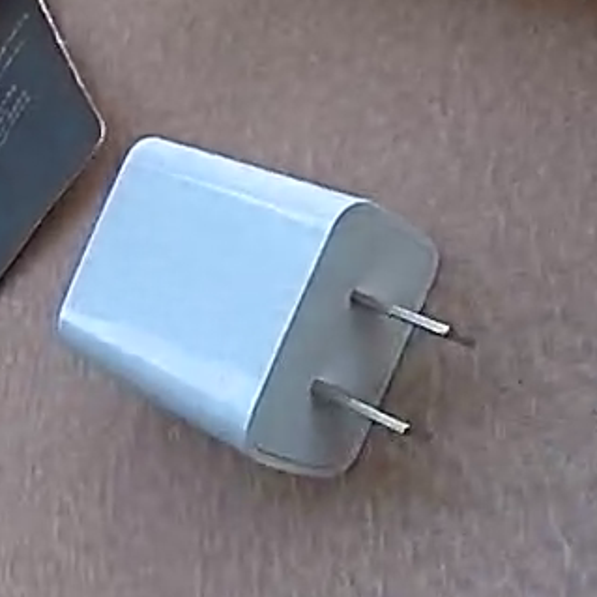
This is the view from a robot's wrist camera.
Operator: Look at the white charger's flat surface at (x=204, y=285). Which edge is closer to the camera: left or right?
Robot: Right
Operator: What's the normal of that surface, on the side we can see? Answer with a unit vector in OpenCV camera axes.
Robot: (-0.63, -0.28, -0.72)
